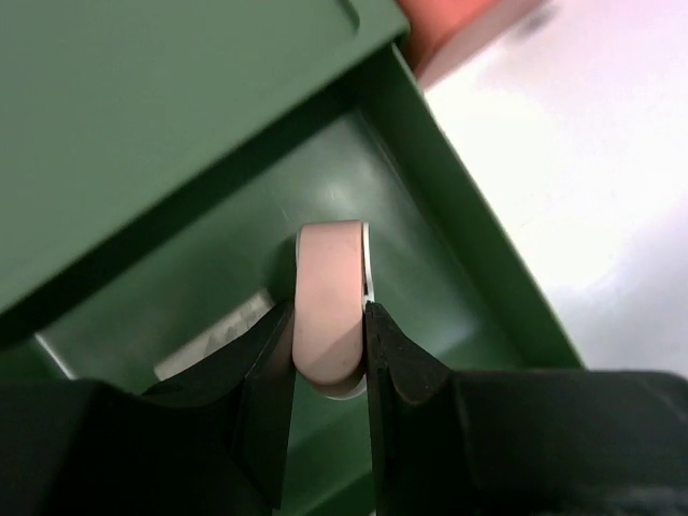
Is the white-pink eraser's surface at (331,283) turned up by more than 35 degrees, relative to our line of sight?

no

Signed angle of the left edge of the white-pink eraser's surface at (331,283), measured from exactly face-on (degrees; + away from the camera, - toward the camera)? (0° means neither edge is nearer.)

7

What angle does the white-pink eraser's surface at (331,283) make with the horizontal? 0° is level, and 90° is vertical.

33 degrees

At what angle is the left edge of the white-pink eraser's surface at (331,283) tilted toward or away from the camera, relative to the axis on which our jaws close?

4 degrees away from the camera

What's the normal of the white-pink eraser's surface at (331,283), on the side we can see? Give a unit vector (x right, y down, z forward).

x=-0.09, y=-0.49, z=-0.87

